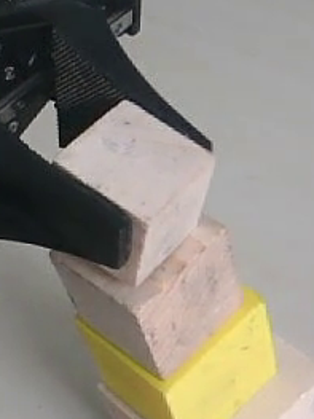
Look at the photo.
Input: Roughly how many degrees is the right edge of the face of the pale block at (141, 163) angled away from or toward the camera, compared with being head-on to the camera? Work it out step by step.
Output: Normal (right, down, forward): [0.03, -0.57, -0.82]
Result: Away by 1°
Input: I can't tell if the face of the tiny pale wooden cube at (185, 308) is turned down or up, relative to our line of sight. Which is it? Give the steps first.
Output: Normal (right, down, forward): [0.68, 0.40, -0.62]
Result: Down
